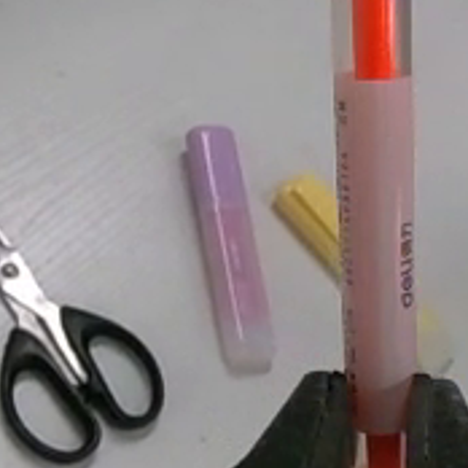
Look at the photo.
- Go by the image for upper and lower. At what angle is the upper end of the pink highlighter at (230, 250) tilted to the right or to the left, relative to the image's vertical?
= 11° to the left
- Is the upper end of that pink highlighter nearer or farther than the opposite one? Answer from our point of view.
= Farther
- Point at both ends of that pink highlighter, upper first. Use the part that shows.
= (205, 126) and (254, 373)
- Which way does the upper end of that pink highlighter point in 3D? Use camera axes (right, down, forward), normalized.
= x=-0.18, y=-0.92, z=0.34
